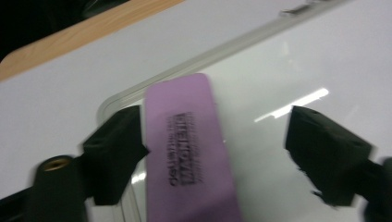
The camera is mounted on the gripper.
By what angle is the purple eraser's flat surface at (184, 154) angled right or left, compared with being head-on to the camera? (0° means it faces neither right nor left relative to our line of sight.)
Left by 13°.
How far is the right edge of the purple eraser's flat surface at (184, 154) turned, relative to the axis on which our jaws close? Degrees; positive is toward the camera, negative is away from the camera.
9
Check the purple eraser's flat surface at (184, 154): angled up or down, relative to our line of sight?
Up.
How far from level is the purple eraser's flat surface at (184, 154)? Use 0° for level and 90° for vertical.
5°.
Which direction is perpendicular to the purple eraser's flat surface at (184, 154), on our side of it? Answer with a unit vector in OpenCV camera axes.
(-0.16, -0.50, -0.85)
